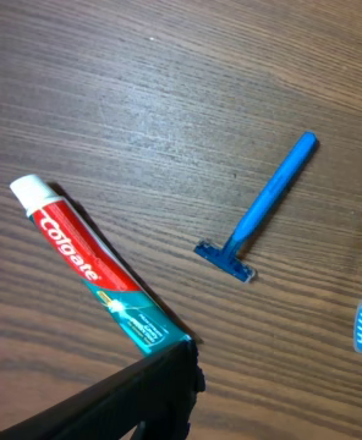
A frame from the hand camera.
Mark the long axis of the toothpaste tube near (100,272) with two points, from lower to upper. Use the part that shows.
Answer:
(170,353) and (19,178)
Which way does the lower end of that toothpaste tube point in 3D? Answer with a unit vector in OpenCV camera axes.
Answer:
(0.57, 0.81, -0.10)
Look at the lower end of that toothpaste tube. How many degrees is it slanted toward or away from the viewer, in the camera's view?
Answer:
toward the viewer by 6°
